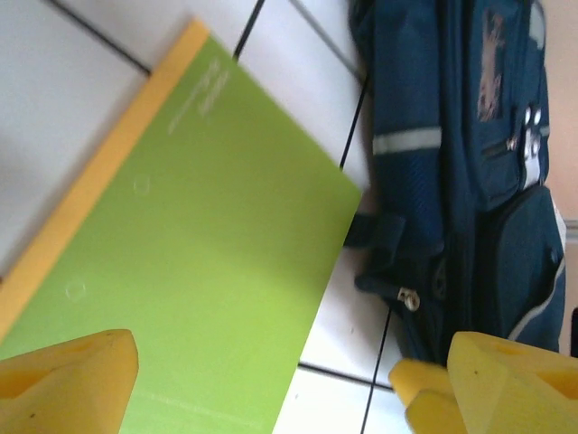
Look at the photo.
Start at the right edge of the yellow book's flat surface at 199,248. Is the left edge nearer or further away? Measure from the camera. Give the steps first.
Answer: Normal (right, down, forward): x=0.68, y=0.00, z=-0.74
Result: nearer
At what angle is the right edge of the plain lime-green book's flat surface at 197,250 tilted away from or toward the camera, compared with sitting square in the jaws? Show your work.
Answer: Normal (right, down, forward): x=0.68, y=0.00, z=-0.74
Line between the fingertips: x=1.00, y=0.00, z=0.00
Result: 43 degrees away
